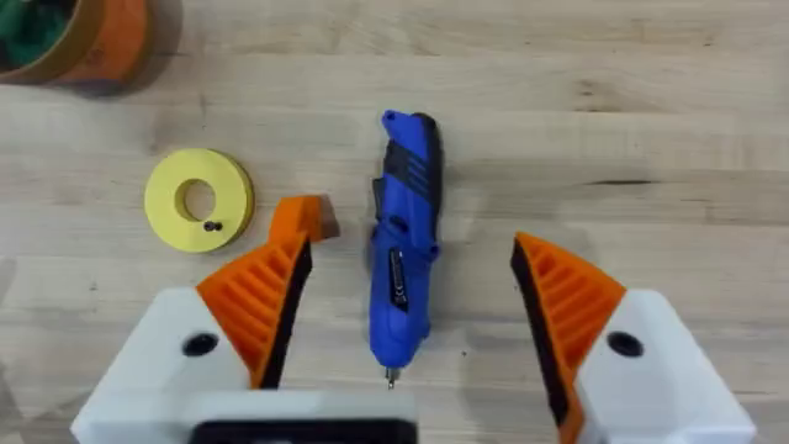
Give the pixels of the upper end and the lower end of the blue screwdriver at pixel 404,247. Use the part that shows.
417,112 and 391,389

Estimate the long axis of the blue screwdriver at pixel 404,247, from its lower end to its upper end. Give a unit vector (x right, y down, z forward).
x=0.09, y=-1.00, z=0.00

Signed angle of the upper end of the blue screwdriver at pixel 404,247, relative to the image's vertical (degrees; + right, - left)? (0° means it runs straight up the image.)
5

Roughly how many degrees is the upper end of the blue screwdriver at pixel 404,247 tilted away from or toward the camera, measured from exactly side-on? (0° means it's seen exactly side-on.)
3° toward

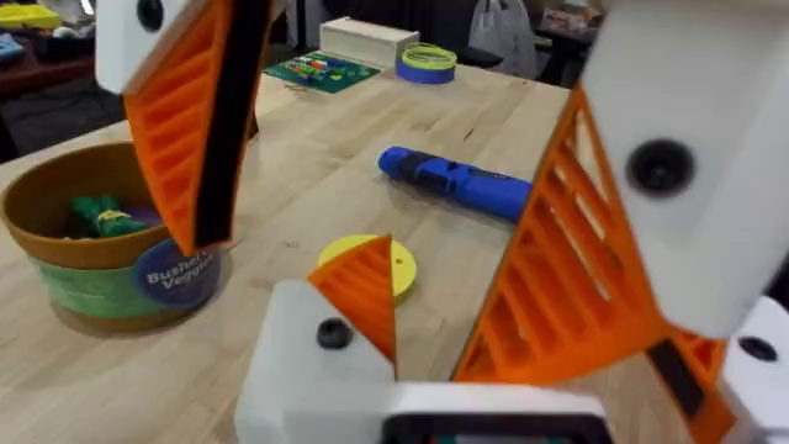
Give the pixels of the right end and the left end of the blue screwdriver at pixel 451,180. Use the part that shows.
525,205 and 380,156

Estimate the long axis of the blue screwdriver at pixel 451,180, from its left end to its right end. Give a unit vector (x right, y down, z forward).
x=0.85, y=0.34, z=-0.41

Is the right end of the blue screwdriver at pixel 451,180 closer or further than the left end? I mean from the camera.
Closer

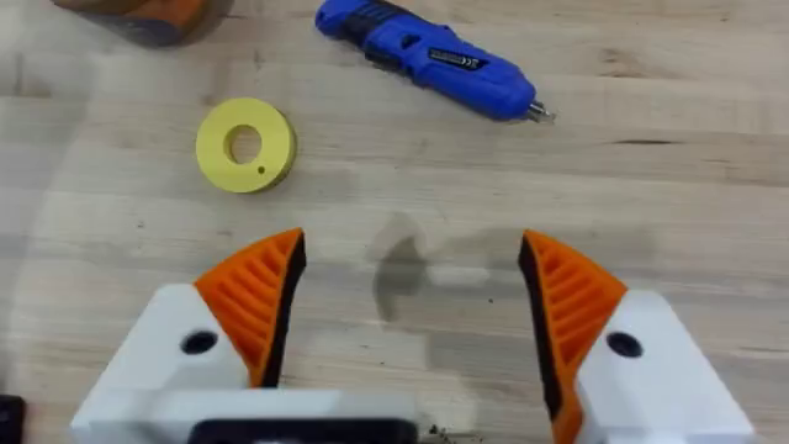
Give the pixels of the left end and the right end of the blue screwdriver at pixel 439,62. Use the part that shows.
318,10 and 557,113

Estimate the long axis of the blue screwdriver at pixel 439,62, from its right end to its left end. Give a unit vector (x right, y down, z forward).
x=-0.88, y=-0.44, z=0.16

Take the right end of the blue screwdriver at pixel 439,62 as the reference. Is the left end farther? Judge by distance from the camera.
Yes

